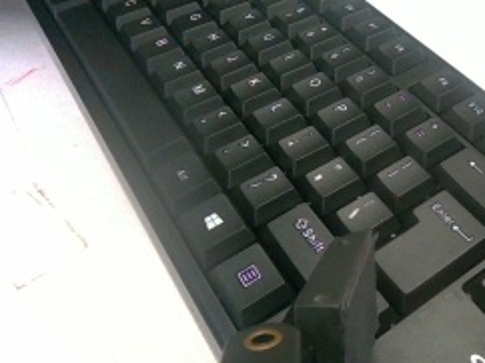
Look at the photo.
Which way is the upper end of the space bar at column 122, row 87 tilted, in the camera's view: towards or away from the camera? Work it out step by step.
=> Ends: upper column 70, row 7; lower column 166, row 154
Axis, lower to upper (right, down, forward): [-0.40, -0.59, 0.70]
Result: Away
